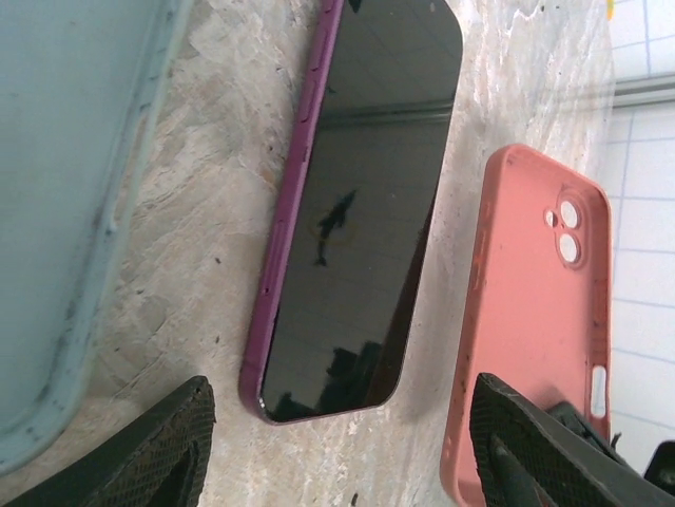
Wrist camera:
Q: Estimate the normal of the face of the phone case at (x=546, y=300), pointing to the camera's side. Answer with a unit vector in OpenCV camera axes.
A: [0.41, -0.14, -0.90]
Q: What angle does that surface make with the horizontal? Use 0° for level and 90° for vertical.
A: 29°
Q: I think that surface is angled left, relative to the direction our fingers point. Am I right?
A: No
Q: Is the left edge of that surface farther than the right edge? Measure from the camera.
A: No
